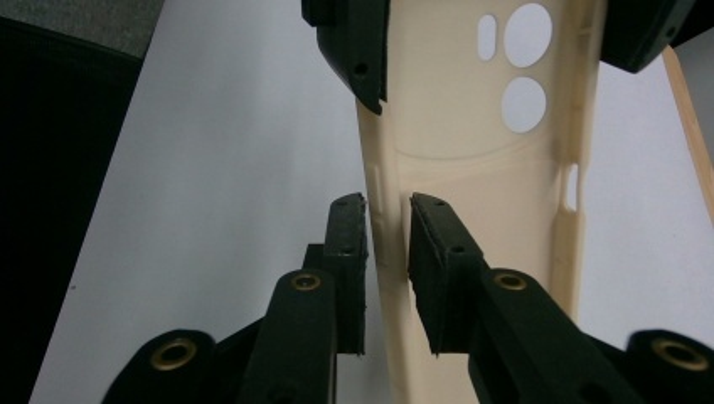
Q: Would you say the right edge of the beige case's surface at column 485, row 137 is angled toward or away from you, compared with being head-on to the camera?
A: away from me
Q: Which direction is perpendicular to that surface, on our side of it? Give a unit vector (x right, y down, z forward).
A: x=0.31, y=0.23, z=-0.92
